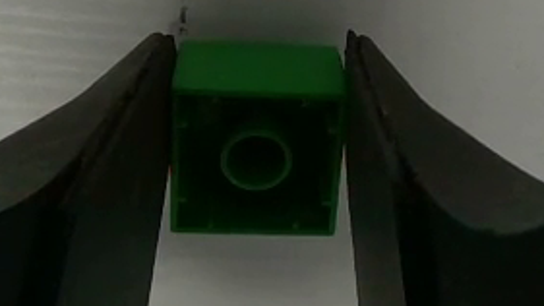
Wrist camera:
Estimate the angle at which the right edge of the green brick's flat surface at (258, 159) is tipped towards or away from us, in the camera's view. 4° away
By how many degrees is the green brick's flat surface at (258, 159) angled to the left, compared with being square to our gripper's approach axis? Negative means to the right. -8
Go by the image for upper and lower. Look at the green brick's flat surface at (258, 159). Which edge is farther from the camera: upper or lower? lower
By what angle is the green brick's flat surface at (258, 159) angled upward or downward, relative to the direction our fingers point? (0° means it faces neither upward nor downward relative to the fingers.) 38° up
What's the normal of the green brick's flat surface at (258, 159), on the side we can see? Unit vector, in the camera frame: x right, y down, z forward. [0.08, 0.45, -0.89]
